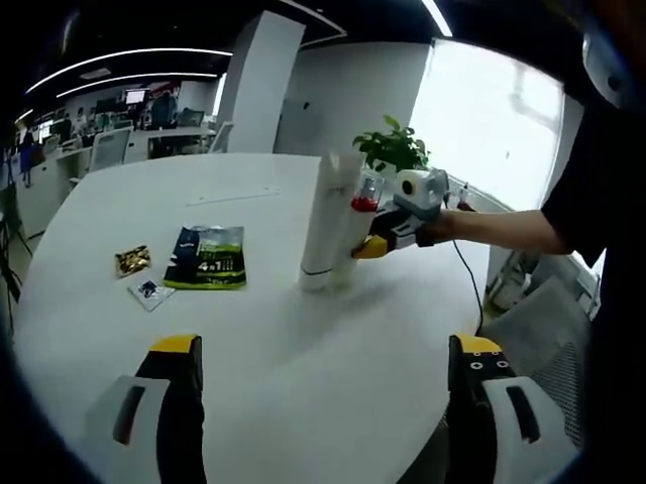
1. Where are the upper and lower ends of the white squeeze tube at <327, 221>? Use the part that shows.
<343, 151> and <310, 291>
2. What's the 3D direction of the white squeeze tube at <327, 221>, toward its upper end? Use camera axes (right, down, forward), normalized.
x=0.20, y=-0.85, z=-0.48
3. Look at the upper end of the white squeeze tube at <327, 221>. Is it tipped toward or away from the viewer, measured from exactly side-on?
Toward the viewer.
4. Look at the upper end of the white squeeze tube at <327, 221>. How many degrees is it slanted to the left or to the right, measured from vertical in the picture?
13° to the right.
